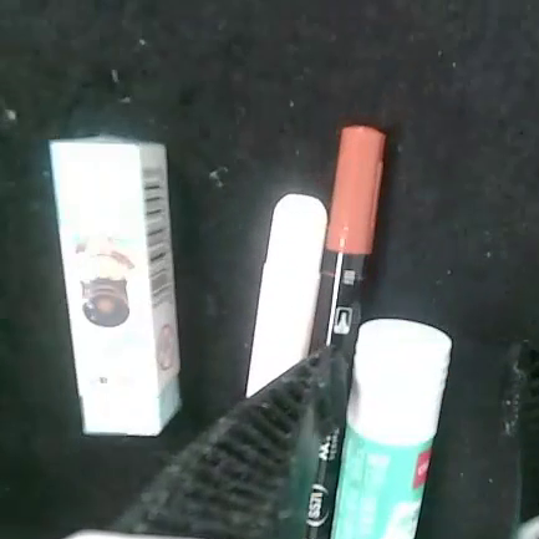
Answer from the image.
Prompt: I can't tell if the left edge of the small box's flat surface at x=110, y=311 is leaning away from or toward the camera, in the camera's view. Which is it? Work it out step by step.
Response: Normal (right, down, forward): x=-0.17, y=0.23, z=-0.96
Result: Away

